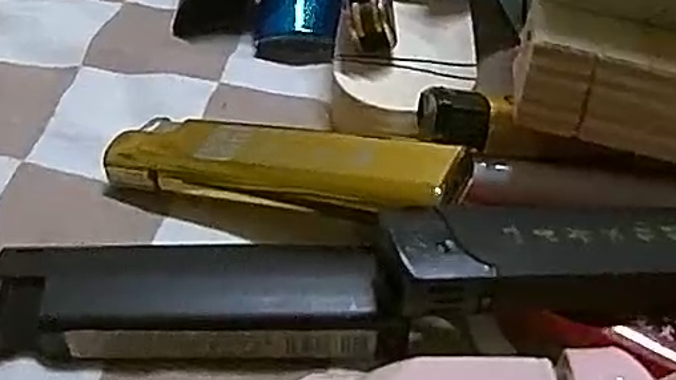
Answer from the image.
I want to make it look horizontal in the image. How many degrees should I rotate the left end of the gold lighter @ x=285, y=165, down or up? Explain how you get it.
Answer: Ends: left x=104, y=152; right x=467, y=182
Result: Turn it down by 5 degrees.
